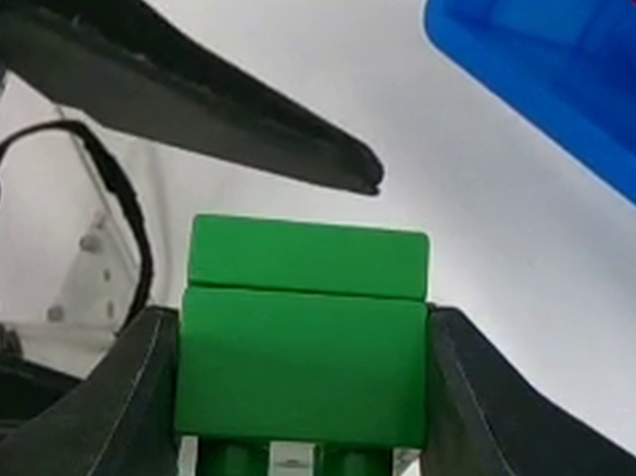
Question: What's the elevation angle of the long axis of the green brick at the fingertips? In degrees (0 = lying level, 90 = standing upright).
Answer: 54 degrees.

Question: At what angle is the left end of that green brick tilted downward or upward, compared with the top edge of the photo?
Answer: 4 degrees up.

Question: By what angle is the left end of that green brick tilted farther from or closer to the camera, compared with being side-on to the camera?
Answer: 2 degrees closer.

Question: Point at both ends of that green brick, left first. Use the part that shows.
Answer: [190, 251] and [428, 267]

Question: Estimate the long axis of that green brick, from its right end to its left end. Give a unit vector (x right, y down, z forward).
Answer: x=-1.00, y=-0.07, z=-0.04

